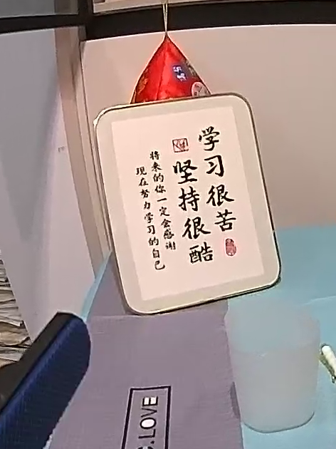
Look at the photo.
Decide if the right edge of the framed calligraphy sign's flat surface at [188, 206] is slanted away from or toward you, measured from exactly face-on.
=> Away.
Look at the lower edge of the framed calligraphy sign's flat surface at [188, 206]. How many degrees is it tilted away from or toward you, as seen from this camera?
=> 4 deg toward.
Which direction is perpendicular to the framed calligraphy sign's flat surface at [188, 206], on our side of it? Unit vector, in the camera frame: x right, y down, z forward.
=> x=0.09, y=-0.03, z=-1.00
